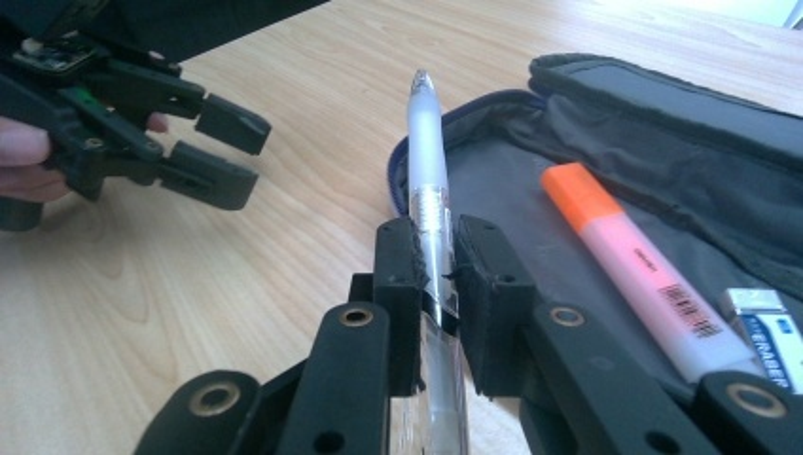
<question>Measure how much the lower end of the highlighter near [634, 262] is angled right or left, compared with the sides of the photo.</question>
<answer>37 deg right</answer>
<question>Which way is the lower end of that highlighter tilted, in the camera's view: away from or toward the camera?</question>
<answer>toward</answer>
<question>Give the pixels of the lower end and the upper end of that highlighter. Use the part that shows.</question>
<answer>[728, 386] and [558, 161]</answer>
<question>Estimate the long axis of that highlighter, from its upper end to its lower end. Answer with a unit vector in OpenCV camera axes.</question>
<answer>(0.24, 0.73, -0.64)</answer>
